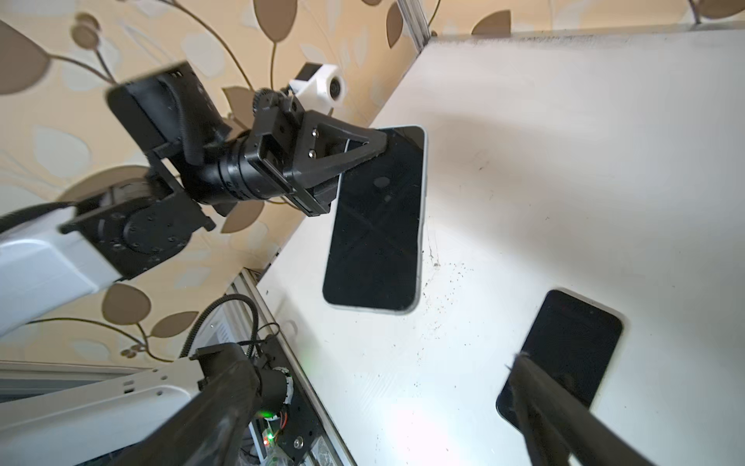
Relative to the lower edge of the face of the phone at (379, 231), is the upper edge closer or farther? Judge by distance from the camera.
farther
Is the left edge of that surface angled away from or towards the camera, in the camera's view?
away from the camera
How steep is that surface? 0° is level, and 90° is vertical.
14°
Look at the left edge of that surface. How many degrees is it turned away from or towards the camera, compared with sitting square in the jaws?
away from the camera by 17°
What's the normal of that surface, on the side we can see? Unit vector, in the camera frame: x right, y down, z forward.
(-0.31, -0.36, -0.88)
